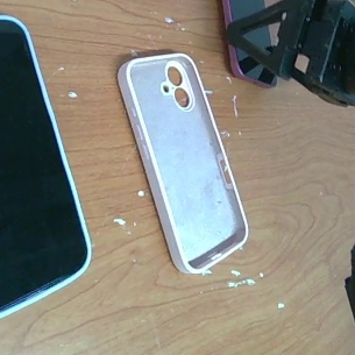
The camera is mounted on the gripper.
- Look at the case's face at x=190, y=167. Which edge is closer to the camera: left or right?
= left
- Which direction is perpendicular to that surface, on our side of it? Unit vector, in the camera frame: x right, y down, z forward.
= x=0.71, y=-0.16, z=-0.69
